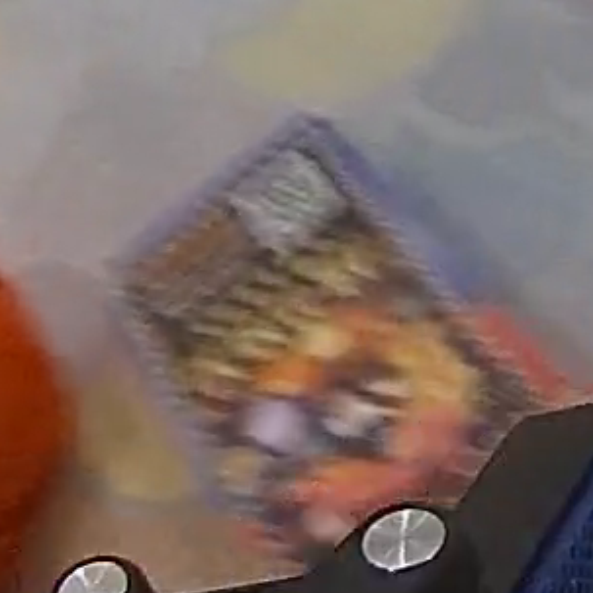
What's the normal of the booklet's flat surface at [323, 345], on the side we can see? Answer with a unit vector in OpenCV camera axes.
x=-0.43, y=-0.54, z=-0.73
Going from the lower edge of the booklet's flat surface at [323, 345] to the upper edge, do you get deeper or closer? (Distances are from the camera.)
deeper
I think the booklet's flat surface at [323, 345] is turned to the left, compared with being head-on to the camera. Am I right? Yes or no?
yes
